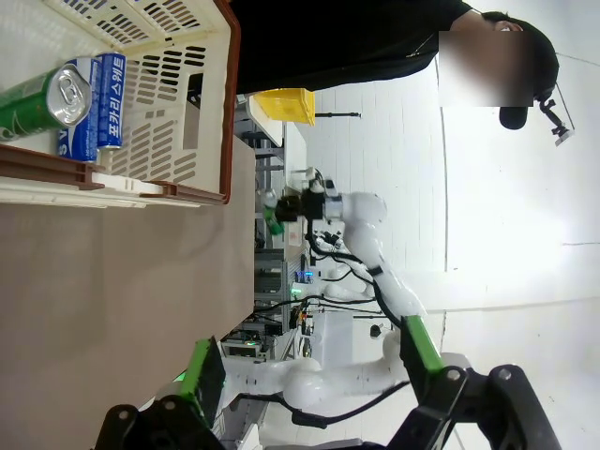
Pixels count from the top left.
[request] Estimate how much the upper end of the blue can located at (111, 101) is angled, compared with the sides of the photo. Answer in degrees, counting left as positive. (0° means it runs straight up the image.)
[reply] -3
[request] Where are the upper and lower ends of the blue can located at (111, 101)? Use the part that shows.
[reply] (115, 52) and (110, 149)
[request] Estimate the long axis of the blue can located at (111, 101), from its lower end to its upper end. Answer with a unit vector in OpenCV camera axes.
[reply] [0.01, -0.99, -0.16]
